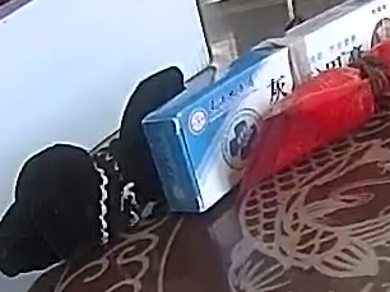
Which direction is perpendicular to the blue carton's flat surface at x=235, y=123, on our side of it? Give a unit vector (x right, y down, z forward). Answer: [0.66, 0.00, -0.75]
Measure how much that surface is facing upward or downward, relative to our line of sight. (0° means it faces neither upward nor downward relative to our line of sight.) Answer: 0°
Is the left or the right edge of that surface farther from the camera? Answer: right
